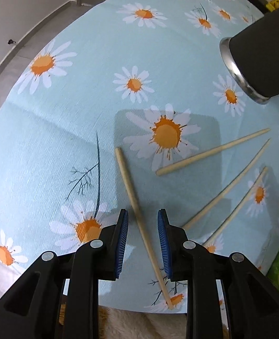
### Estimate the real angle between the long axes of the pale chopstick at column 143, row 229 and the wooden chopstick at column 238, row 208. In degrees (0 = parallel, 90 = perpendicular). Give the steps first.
Ends: upper column 117, row 147; lower column 171, row 309
Axis, lower to upper (right, down, forward): (-0.28, -0.96, -0.08)
Other ends: upper column 266, row 166; lower column 204, row 246
Other axis, lower to upper: (0.77, -0.62, 0.18)
Result: 69 deg

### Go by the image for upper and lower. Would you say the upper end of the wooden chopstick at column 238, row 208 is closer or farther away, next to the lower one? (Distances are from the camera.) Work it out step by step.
Ends: upper column 266, row 166; lower column 204, row 246
Axis, lower to upper (right, down, forward): (0.77, -0.62, 0.18)
Result: Farther away

